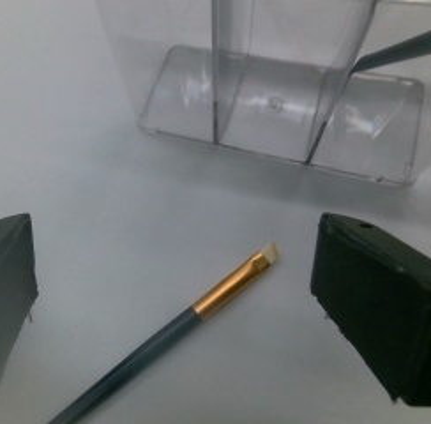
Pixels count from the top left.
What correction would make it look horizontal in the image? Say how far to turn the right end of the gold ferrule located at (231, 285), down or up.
Turn it 39 deg down.
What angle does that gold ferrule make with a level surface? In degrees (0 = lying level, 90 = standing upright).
1 deg.
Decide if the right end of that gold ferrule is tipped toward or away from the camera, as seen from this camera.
Away.
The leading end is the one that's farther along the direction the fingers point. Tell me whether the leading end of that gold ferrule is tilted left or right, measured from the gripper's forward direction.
Right.
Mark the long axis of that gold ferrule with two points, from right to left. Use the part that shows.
(265, 258) and (197, 313)
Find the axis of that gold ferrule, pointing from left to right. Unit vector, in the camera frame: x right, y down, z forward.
(0.75, -0.60, 0.28)
